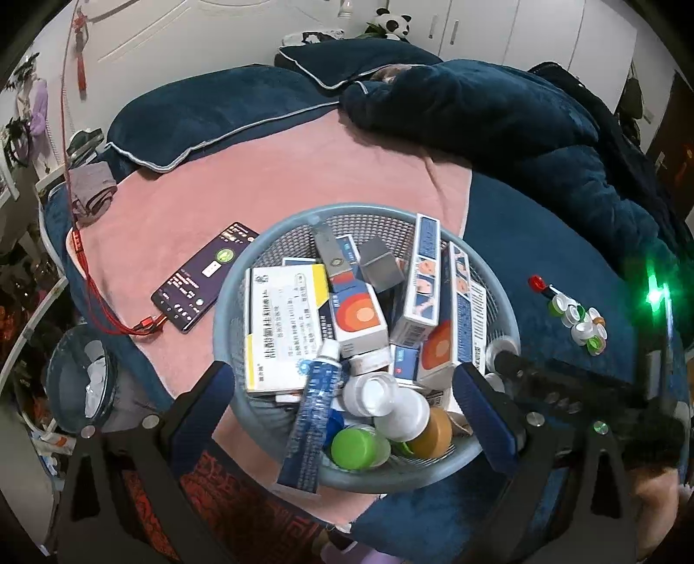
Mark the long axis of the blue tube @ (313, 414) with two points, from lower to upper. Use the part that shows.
(295, 489) and (332, 338)

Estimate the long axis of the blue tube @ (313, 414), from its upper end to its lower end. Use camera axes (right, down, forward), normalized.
[-0.20, 0.81, -0.55]

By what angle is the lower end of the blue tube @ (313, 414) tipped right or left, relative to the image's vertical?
14 degrees left

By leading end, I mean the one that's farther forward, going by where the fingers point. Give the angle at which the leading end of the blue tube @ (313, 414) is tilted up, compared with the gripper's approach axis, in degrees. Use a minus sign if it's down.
42

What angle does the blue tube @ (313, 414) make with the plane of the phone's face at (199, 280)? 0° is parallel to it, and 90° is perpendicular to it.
3 degrees

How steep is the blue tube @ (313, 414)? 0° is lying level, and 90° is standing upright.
4 degrees

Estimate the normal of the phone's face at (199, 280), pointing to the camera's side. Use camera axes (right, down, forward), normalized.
[0.20, -0.55, -0.81]

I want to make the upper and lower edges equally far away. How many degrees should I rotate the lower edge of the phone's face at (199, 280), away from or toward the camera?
turn it 35 degrees away from the camera

